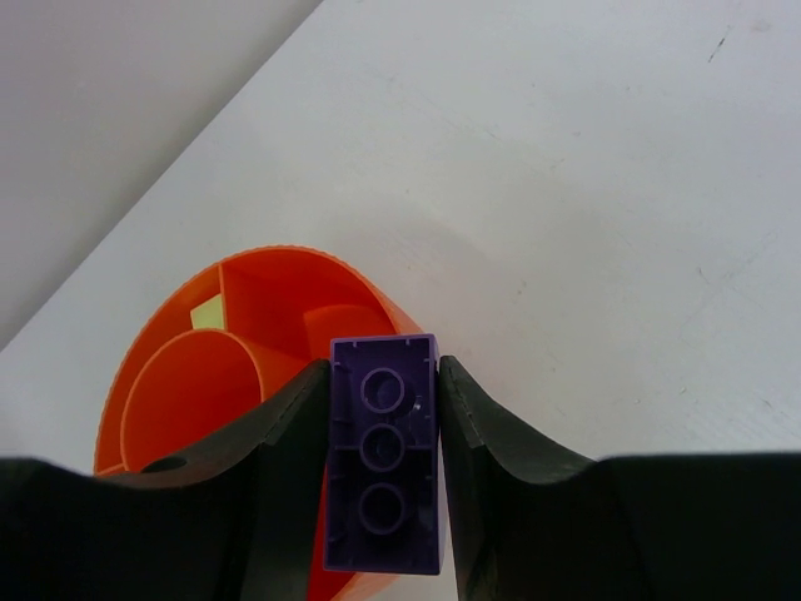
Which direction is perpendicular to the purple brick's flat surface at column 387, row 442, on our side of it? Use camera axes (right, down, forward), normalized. [-0.16, -0.28, -0.95]
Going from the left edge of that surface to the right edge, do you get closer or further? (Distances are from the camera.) closer
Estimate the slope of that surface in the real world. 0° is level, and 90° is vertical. 14 deg
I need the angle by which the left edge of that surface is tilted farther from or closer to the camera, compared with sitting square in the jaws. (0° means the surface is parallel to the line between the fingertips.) farther by 8 deg
